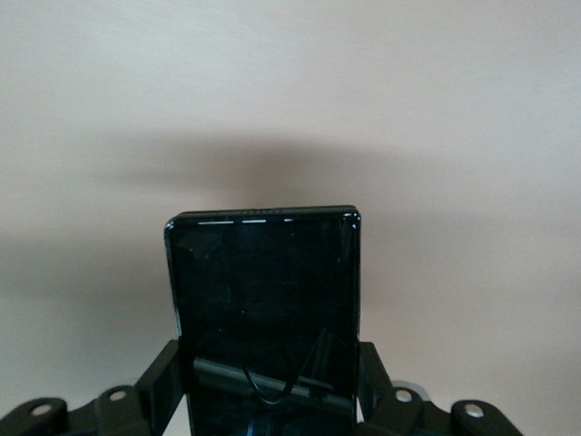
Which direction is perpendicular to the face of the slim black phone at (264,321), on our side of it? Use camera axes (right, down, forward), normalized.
x=0.02, y=0.23, z=-0.97
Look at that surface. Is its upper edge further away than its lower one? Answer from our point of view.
no
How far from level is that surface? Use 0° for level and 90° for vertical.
9 degrees
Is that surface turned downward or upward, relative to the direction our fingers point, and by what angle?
9 degrees down
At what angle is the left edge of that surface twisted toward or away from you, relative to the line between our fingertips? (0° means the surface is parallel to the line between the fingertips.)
2 degrees toward
